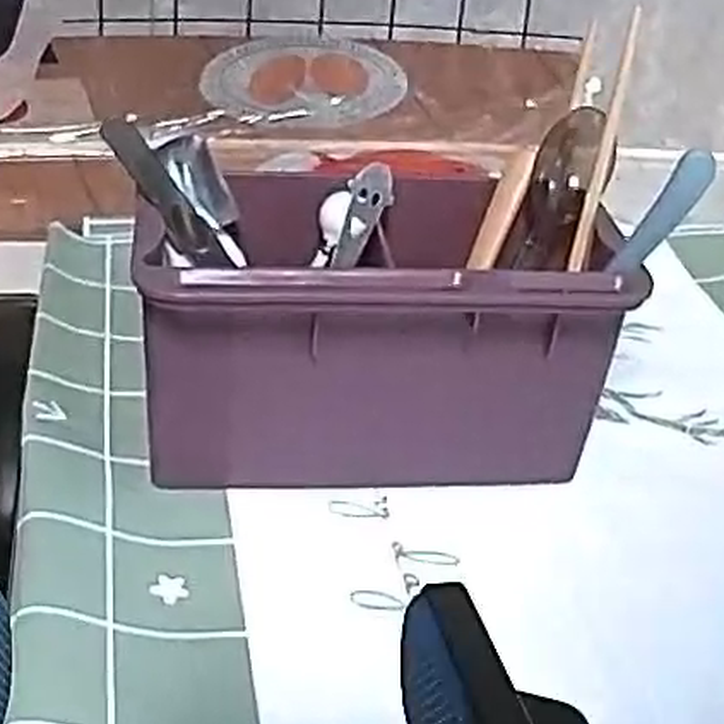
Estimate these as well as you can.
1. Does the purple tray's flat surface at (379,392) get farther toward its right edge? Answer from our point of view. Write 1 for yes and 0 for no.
1
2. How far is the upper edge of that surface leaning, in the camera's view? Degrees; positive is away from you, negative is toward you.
-42
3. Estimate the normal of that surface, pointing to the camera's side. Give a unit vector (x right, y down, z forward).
x=0.14, y=0.64, z=-0.76
